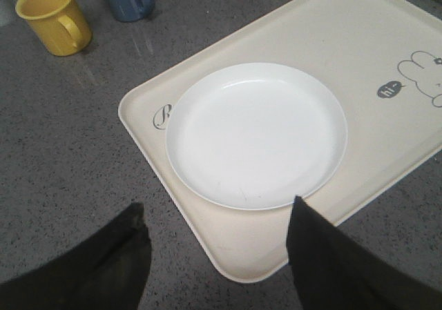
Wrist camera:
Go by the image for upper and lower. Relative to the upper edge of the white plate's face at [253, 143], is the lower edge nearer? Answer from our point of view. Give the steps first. Normal (right, down, forward): x=-0.14, y=-0.51, z=-0.85
Result: yes
